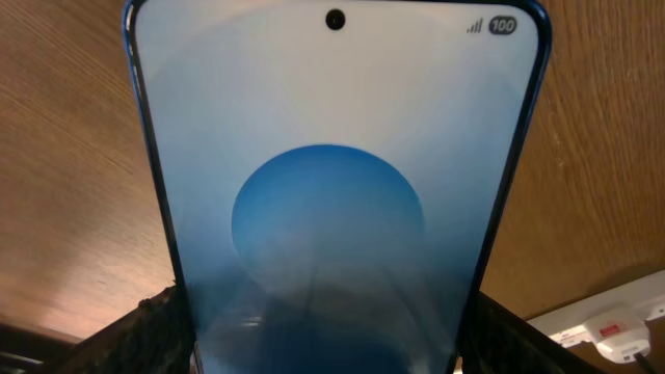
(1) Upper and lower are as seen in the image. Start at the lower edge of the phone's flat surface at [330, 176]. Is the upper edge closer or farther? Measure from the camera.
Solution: closer
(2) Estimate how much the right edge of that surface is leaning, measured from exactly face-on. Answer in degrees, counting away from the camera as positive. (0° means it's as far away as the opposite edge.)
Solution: -2
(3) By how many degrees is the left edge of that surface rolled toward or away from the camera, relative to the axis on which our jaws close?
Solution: away by 1 deg
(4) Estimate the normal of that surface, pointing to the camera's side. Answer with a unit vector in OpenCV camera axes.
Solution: (-0.03, 0.42, -0.91)
